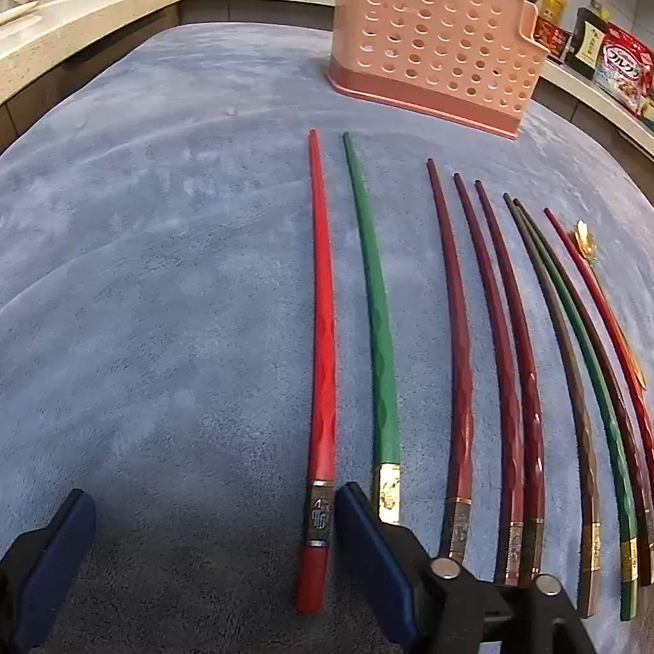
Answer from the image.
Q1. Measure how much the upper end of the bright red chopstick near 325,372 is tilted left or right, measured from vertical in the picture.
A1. 0°.

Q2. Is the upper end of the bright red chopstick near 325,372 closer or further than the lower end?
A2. Further.

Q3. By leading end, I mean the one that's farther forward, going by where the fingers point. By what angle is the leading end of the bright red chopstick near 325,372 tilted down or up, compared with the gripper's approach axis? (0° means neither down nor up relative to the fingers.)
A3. 50° up.

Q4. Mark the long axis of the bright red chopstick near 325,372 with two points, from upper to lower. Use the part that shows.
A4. 311,129 and 308,614

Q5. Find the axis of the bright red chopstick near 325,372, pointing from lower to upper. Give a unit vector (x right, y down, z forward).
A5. x=-0.01, y=-0.82, z=0.57

